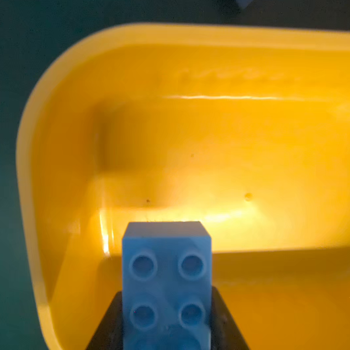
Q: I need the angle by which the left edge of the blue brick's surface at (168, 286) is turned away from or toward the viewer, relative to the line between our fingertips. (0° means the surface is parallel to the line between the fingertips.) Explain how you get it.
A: Normal (right, down, forward): x=0.07, y=0.04, z=-1.00
Line between the fingertips: x=1.00, y=0.00, z=0.07
Result: 0 degrees.
